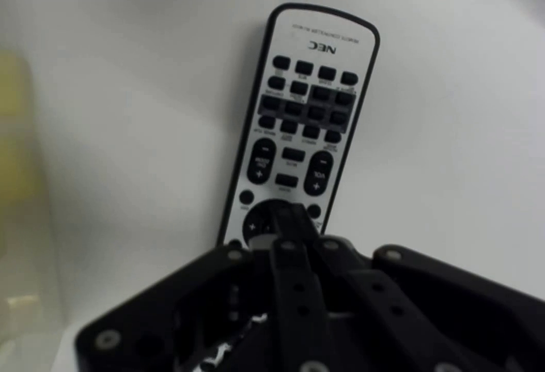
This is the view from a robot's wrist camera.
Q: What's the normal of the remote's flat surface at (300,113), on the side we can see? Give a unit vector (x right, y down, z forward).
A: (0.12, 0.25, -0.96)
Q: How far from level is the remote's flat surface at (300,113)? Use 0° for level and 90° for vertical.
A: 4°
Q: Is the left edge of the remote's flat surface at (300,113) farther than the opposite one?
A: No
